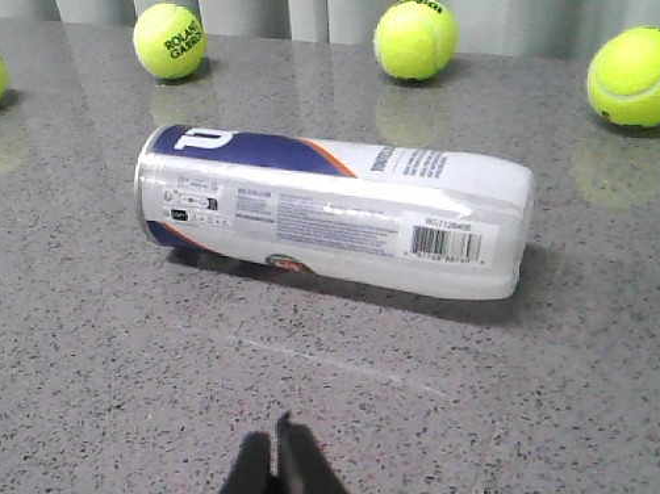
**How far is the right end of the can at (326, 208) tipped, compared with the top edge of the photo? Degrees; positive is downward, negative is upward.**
11

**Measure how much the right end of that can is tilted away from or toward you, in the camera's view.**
22° toward

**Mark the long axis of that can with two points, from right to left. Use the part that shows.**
(525, 248) and (136, 169)

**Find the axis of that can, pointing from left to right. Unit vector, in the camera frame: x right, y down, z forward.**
x=0.92, y=0.21, z=-0.33

